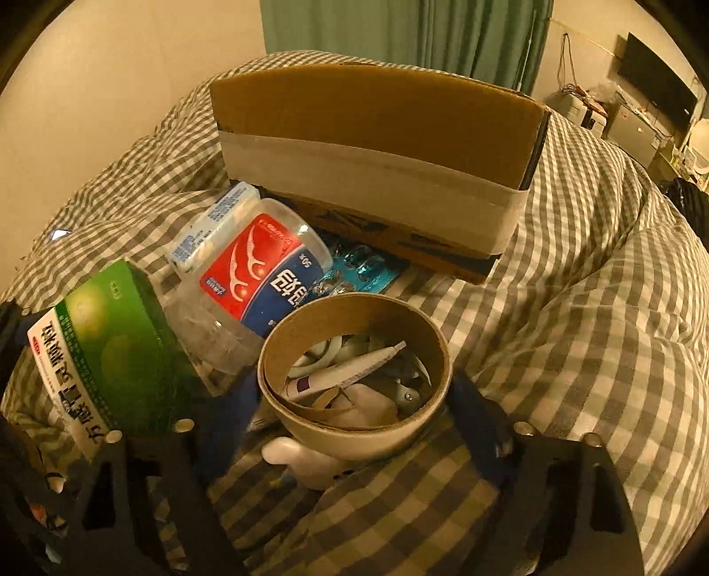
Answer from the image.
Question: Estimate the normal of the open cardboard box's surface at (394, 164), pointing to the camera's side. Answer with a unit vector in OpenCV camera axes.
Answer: x=-0.45, y=0.66, z=-0.60

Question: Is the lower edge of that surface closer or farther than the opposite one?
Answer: Farther.

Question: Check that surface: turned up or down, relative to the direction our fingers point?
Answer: Down.

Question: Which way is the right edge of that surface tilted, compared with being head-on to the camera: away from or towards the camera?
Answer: Towards the camera.

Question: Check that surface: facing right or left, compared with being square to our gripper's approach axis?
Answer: Left.

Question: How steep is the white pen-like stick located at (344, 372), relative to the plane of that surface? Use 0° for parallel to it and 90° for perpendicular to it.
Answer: 43 degrees.

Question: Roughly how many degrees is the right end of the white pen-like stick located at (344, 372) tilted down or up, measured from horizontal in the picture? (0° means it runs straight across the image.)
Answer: 22 degrees up.

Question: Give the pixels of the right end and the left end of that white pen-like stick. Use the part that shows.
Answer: (407, 346) and (280, 396)

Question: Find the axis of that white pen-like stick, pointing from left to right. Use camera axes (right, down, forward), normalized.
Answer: x=0.92, y=-0.39, z=0.00

